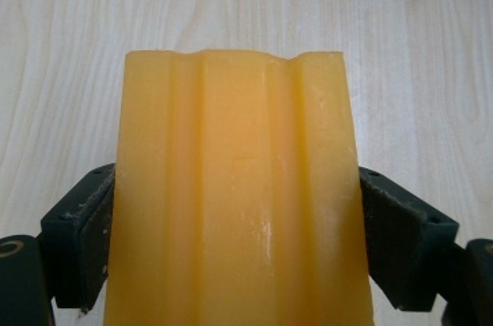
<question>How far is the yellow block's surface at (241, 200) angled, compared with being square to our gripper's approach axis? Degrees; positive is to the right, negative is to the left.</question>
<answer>0</answer>
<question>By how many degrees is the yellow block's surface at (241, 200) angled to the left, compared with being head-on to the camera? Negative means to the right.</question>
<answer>-7</answer>
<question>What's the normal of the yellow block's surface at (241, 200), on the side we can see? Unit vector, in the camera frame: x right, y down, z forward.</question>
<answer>x=0.13, y=-0.23, z=-0.96</answer>
